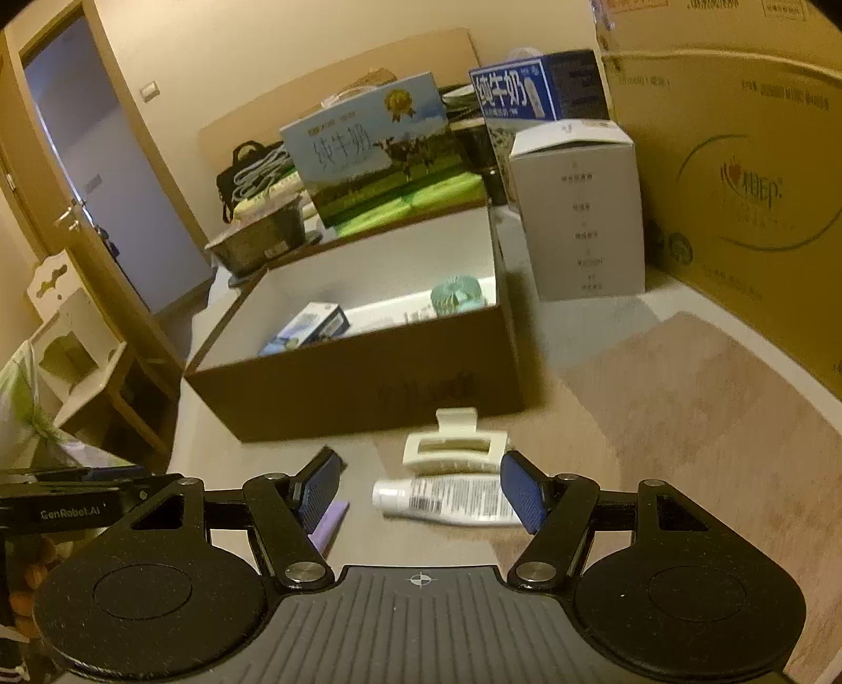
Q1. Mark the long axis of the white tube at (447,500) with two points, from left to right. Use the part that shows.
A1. (372,495) and (522,502)

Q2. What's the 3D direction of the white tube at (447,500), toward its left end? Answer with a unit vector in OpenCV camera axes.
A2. x=-0.99, y=0.00, z=0.16

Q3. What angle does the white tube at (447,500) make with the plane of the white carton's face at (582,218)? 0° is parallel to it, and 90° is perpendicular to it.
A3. 8 degrees

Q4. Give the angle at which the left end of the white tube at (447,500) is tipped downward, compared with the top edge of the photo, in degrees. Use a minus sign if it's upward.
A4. -3

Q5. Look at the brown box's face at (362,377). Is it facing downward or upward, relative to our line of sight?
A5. downward

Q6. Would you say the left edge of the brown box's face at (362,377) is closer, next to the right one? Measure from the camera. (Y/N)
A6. N

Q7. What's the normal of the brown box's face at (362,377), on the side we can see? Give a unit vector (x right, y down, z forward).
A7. x=-0.10, y=0.64, z=-0.76

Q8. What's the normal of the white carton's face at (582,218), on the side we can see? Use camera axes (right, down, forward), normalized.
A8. x=-0.26, y=0.65, z=-0.71

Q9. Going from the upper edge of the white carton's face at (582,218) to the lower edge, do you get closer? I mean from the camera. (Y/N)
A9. N

